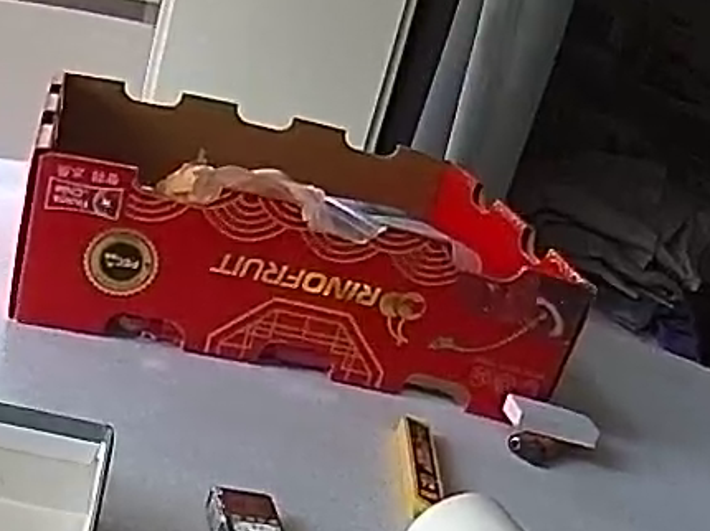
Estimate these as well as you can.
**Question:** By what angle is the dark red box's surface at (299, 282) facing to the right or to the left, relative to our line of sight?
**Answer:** 10 deg right.

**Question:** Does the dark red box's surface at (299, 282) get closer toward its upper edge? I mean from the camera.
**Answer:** Yes.

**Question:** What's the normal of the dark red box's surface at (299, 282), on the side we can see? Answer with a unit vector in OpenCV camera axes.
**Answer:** x=0.21, y=0.36, z=-0.91

